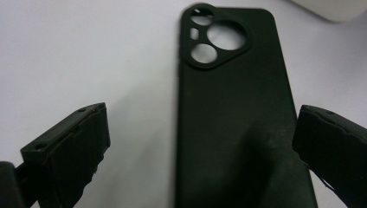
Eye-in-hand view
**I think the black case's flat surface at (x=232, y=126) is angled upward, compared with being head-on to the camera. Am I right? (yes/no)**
Yes

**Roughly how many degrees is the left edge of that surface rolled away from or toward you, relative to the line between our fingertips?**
Toward by 2°

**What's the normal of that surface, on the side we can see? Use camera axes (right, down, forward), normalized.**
x=0.04, y=-0.35, z=-0.94

